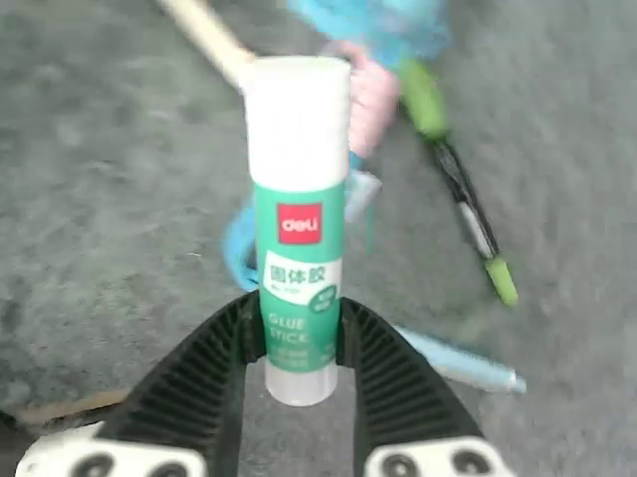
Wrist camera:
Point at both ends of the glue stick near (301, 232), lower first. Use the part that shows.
(301, 406) and (300, 56)
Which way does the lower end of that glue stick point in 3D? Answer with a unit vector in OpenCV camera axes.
[-0.02, 0.87, 0.50]
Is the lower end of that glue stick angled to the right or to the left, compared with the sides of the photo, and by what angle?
0 degrees.
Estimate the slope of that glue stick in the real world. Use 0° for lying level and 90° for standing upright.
18 degrees.
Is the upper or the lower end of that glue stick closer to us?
Upper.
